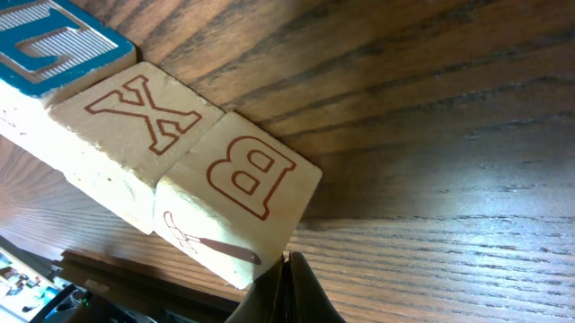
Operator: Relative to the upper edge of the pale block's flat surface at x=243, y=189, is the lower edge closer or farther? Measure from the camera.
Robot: Closer
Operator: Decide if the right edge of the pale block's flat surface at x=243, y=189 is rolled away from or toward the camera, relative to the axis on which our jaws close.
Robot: Away
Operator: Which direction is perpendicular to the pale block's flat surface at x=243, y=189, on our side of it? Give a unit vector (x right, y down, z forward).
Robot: [0.32, -0.49, -0.81]
